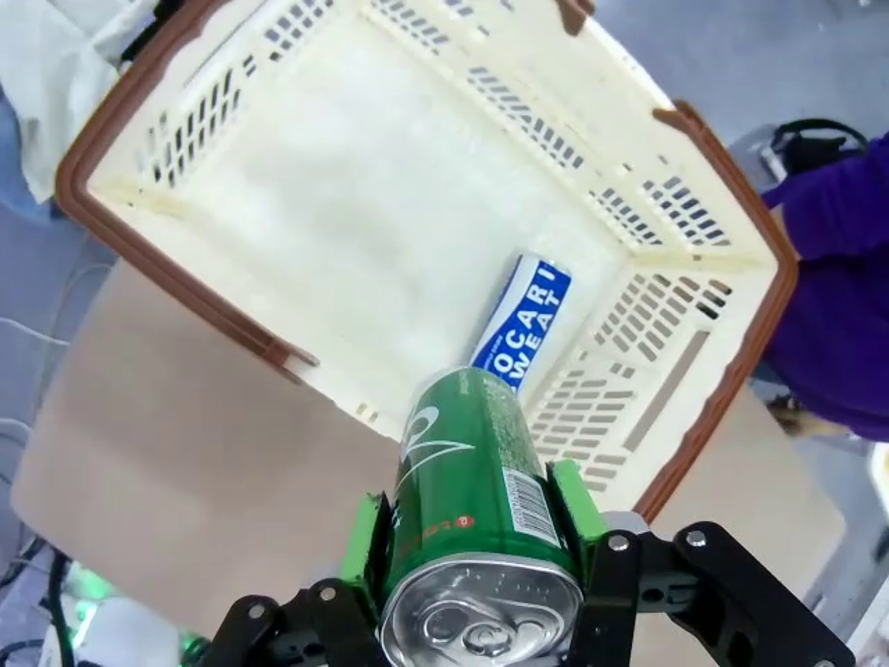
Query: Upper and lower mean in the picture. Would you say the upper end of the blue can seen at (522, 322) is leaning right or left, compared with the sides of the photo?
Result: right
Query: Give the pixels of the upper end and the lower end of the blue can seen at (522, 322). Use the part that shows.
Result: (552, 263) and (491, 379)
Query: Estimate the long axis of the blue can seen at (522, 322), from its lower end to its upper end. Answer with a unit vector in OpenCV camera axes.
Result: (0.47, -0.88, 0.00)
